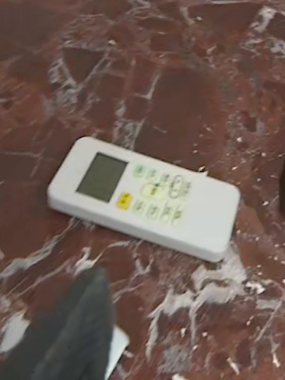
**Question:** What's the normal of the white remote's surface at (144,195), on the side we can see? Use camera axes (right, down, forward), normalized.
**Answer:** (0.08, -0.57, -0.82)

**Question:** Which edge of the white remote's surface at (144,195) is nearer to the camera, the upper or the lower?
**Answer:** lower

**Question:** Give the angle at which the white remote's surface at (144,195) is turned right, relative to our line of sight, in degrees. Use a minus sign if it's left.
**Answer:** 6

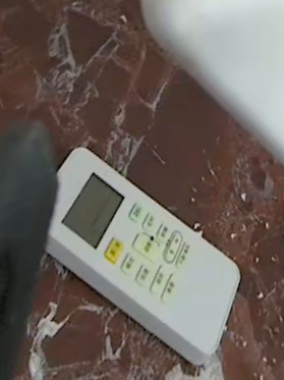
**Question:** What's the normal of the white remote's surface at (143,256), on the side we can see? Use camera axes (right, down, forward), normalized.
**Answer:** (0.41, -0.48, -0.77)

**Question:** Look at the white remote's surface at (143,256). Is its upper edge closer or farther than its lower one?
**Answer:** farther

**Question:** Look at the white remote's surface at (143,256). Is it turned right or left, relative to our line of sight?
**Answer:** right

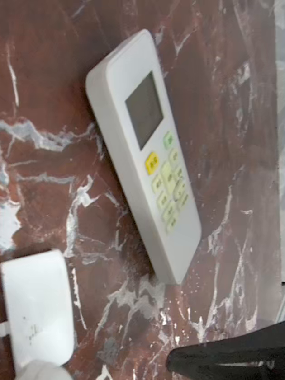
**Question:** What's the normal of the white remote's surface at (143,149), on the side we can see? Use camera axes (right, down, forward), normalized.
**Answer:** (0.87, -0.09, -0.49)

